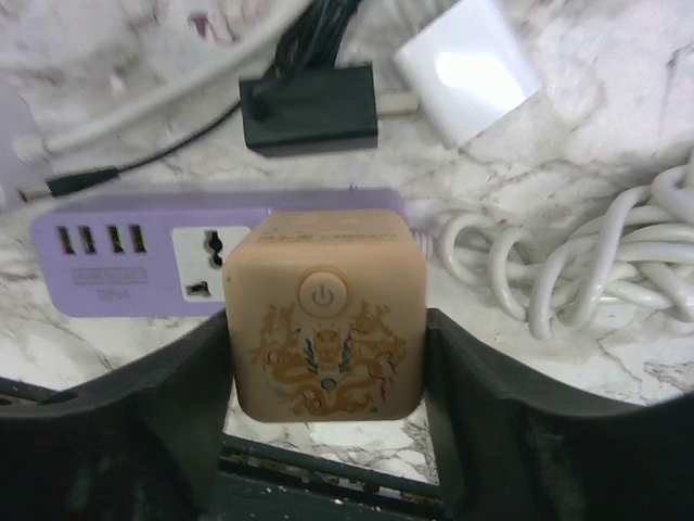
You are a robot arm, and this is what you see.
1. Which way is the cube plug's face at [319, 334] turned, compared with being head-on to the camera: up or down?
down
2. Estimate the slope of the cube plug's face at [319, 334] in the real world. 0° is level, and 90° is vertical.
6°
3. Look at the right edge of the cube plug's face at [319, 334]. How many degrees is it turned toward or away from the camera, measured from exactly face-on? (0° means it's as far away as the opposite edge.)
toward by 5°
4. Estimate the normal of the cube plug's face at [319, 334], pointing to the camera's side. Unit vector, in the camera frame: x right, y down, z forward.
[-0.02, 0.26, -0.96]
